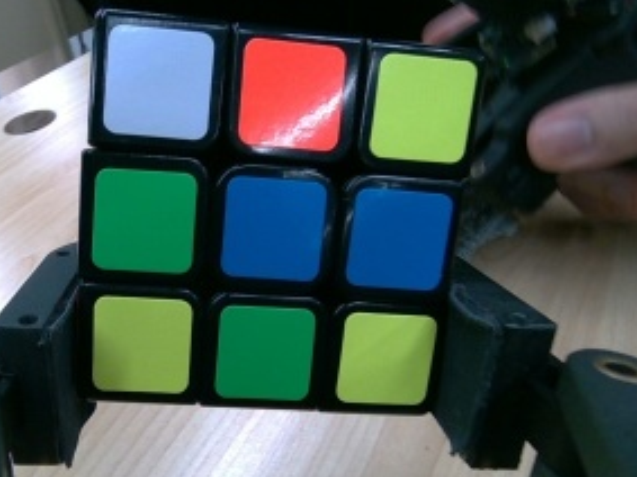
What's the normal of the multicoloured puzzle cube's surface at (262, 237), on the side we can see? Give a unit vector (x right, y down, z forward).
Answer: (0.23, 0.08, -0.97)
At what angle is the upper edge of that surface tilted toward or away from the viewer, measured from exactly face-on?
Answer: toward by 4°
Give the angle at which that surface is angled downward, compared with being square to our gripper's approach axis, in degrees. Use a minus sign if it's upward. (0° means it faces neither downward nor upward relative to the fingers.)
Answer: -11
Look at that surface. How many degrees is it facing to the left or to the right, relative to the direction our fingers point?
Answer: left by 1°
